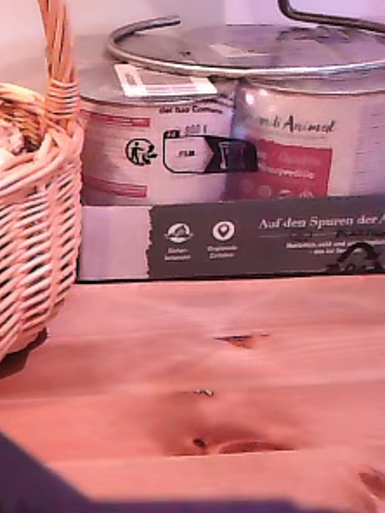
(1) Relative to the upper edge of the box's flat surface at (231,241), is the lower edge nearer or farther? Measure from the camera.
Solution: Farther.
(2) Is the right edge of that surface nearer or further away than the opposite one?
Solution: Further away.
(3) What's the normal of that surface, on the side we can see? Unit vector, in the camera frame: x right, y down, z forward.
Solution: [0.28, 0.41, -0.87]
